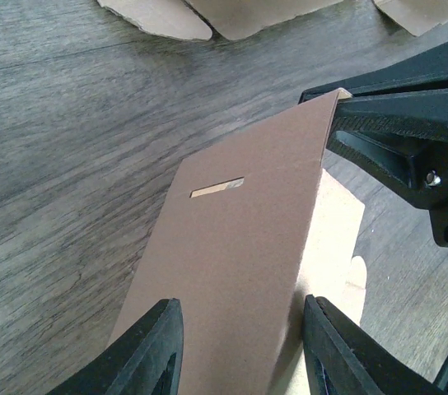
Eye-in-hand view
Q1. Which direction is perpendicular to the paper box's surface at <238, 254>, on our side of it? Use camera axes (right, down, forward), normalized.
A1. (-0.77, -0.43, -0.47)

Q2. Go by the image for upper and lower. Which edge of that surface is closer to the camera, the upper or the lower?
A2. lower

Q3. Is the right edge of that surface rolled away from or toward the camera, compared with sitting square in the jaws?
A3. toward

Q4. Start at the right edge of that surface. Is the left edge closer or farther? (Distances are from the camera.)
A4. farther

